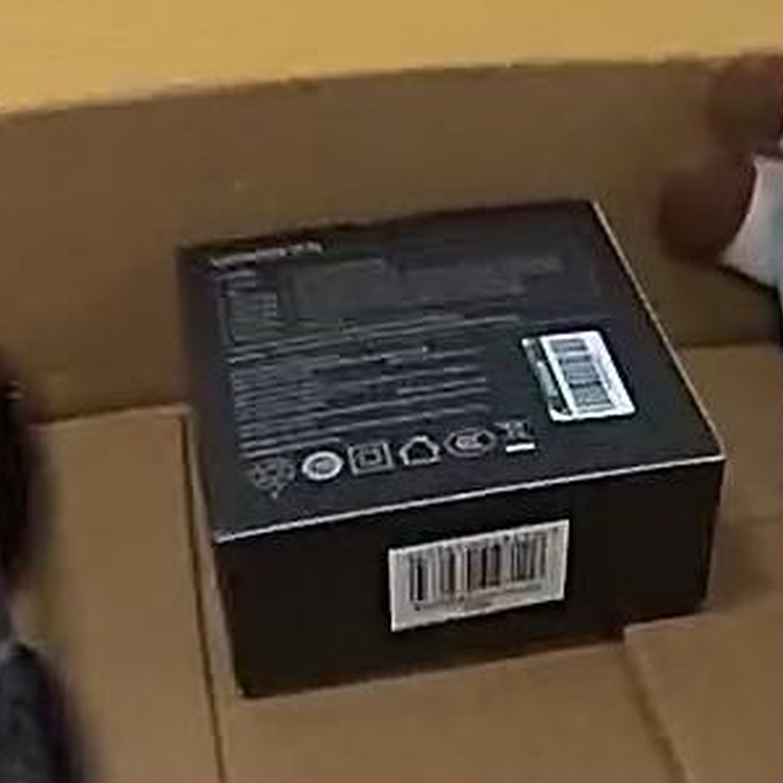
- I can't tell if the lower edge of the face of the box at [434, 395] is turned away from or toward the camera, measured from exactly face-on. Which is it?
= toward the camera
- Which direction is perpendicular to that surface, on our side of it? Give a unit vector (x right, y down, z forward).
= (0.00, -0.79, -0.61)
